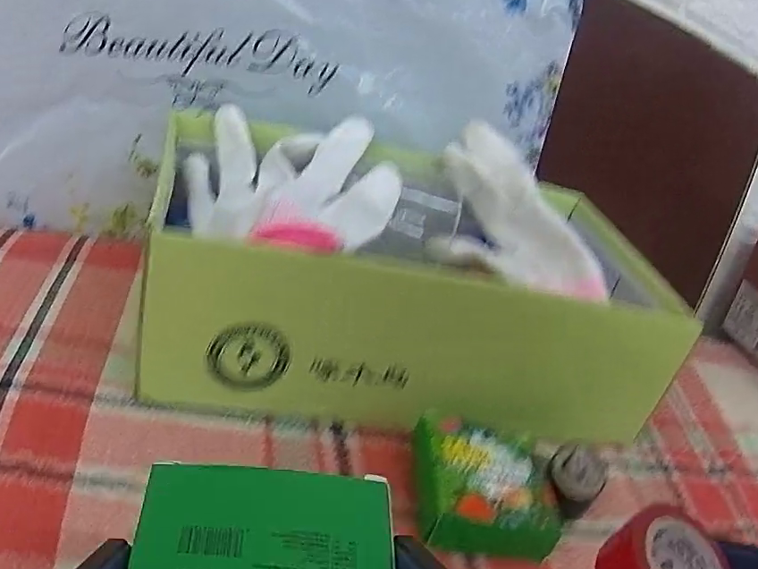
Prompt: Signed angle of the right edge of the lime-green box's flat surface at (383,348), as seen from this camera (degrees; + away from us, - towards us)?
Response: 14

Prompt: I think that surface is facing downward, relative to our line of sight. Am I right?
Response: yes

